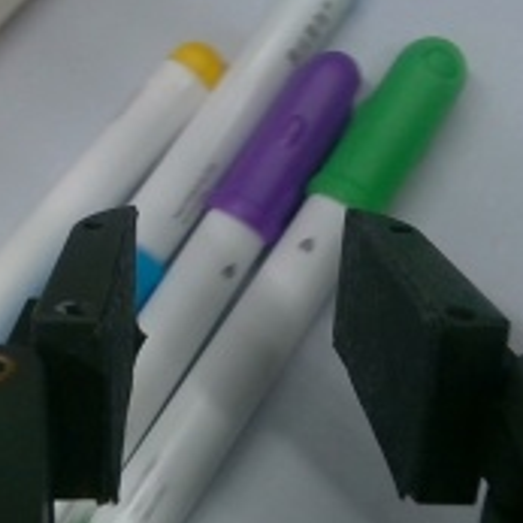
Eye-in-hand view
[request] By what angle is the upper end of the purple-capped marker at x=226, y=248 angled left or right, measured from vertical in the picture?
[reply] 31° right.
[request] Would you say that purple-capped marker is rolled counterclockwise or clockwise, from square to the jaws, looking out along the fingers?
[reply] Clockwise.
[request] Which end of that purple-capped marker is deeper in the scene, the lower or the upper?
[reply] The upper end.
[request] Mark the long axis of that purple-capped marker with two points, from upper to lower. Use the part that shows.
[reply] x=342, y=53 and x=109, y=444
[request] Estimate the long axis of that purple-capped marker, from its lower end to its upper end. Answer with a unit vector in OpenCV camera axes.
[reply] (0.49, -0.85, 0.20)
